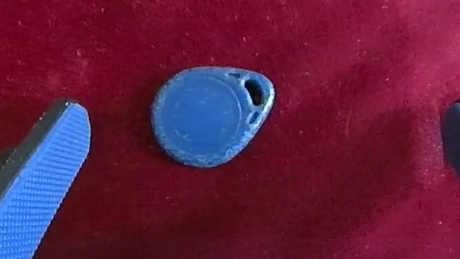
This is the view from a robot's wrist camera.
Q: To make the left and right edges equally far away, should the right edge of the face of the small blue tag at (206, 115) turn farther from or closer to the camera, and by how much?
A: turn it 9° farther from the camera
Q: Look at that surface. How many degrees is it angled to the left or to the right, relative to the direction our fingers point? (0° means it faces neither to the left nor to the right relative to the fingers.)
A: 2° left
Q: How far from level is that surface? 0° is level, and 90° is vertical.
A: 3°
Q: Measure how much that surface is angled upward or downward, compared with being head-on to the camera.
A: 10° up
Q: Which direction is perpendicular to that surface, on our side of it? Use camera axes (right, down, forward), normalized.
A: x=-0.11, y=-0.14, z=-0.98
